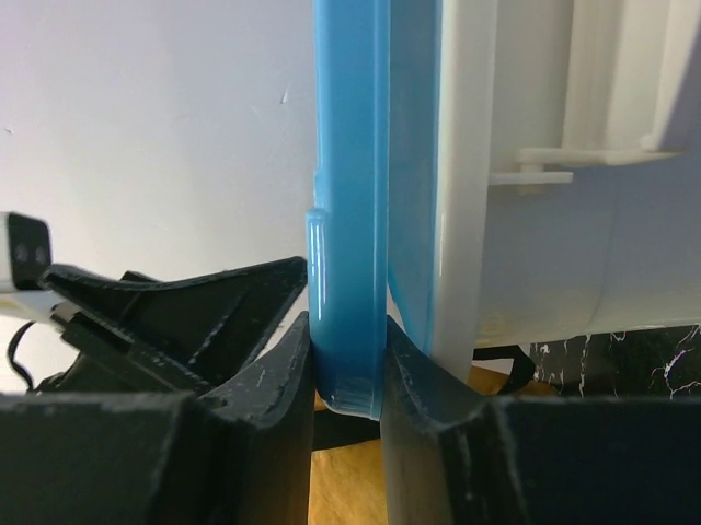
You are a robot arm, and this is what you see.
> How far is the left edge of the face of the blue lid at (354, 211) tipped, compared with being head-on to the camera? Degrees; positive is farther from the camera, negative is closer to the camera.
5
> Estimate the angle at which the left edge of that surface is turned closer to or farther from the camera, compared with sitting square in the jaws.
4 degrees farther
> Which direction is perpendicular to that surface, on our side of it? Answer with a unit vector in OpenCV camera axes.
[-0.09, 0.24, -0.97]
